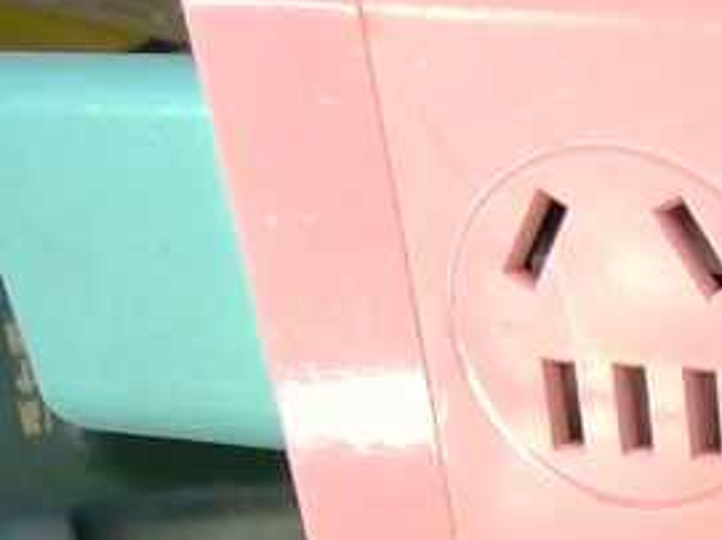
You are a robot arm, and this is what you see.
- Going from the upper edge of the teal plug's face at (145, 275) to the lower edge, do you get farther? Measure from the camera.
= Yes
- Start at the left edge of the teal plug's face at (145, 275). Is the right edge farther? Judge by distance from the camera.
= No
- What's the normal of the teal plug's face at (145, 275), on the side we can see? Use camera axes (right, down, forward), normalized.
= [-0.63, 0.17, -0.76]
